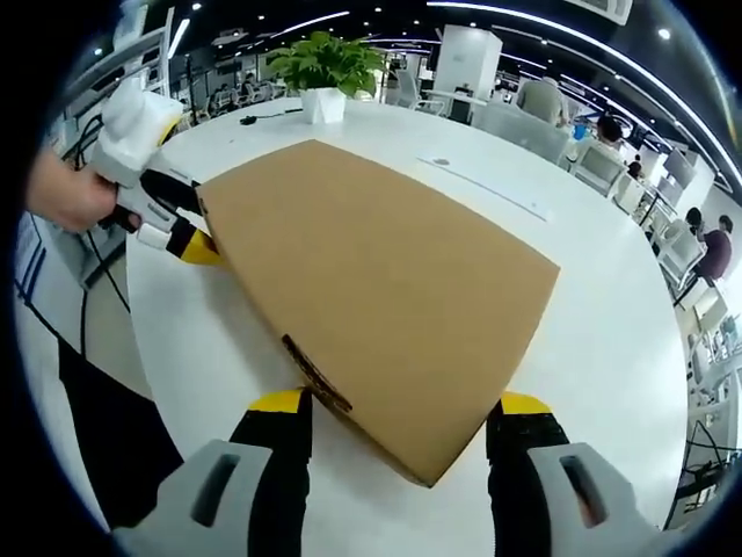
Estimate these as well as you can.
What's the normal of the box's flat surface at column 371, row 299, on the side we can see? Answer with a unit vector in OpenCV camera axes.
[0.03, -0.65, -0.76]
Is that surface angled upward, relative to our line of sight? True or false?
true
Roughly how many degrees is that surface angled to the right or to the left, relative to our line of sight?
2 degrees right
